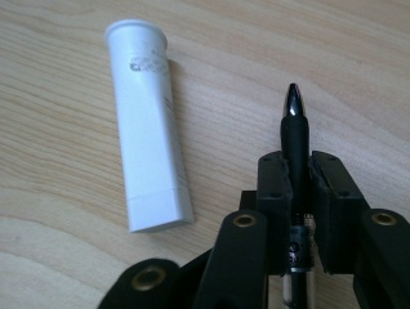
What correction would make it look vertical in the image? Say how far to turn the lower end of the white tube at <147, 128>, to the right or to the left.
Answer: turn it 8° left
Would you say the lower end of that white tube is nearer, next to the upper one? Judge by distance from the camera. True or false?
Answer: true
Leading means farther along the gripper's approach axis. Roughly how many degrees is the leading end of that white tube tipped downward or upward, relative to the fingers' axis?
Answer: 58° up
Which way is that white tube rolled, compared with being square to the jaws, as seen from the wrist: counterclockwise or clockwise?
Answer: CCW
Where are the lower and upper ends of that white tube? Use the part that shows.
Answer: <161, 228> and <132, 19>
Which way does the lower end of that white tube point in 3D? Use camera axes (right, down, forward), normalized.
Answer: x=0.17, y=0.94, z=-0.30
